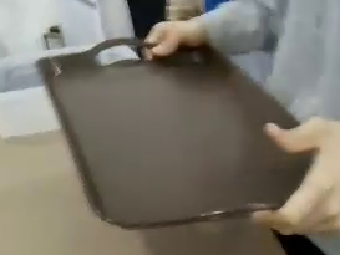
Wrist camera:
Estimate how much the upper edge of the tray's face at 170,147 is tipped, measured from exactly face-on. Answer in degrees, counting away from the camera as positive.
57

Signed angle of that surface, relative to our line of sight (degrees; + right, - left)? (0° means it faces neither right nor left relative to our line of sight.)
6

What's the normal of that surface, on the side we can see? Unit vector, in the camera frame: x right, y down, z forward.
[0.05, -0.86, -0.50]

